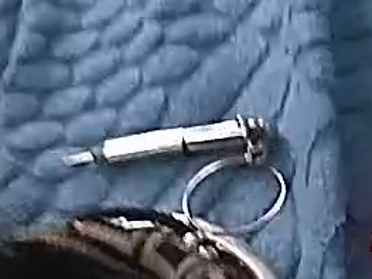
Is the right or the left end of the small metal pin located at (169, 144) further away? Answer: left
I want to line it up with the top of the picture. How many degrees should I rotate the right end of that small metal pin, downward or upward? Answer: turn it 6 deg down
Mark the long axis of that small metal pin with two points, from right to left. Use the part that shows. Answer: (276, 132) and (62, 157)
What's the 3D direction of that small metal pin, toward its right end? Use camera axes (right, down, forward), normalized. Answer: [0.87, -0.10, -0.49]
